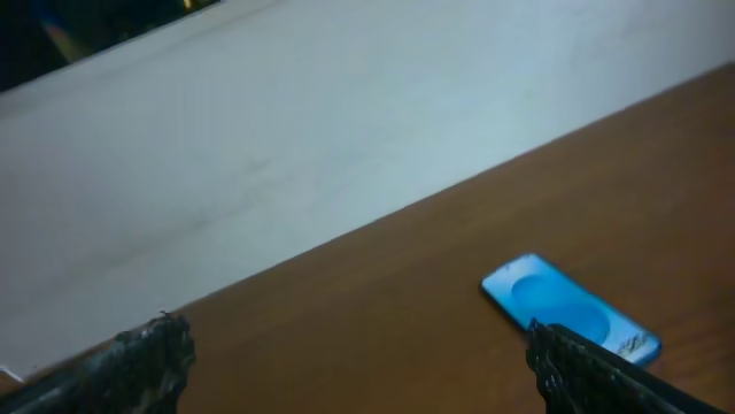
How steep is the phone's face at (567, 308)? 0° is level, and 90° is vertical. 2°
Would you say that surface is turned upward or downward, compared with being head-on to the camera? up
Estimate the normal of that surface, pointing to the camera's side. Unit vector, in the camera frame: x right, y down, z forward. [-0.38, -0.81, -0.45]
